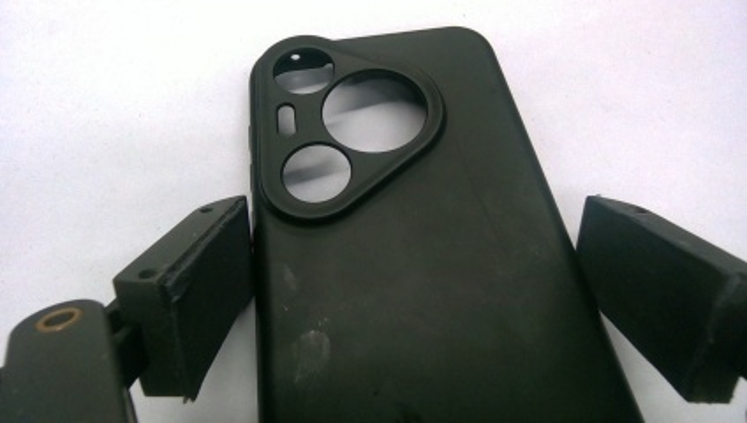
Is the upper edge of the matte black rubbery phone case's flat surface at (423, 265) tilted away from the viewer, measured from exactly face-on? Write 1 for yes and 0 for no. 1
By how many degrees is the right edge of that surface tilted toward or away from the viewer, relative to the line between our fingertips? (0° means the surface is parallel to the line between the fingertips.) 0°
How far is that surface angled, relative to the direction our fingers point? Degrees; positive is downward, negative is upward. -43
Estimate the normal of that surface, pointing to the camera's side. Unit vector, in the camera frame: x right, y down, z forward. (0.00, -0.43, -0.90)
